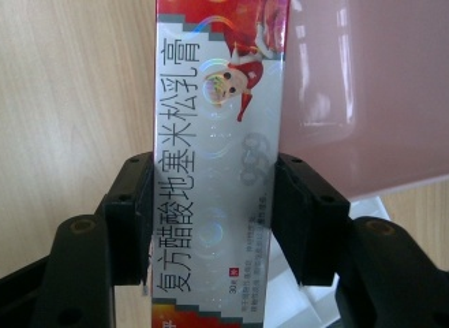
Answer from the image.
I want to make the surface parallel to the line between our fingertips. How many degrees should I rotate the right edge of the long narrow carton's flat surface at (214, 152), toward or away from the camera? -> turn it 1 degree away from the camera
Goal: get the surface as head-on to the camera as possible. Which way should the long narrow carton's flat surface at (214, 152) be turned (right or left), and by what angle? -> turn it 5 degrees left
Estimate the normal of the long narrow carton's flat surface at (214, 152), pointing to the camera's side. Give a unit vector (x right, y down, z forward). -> (0.12, 0.13, -0.98)
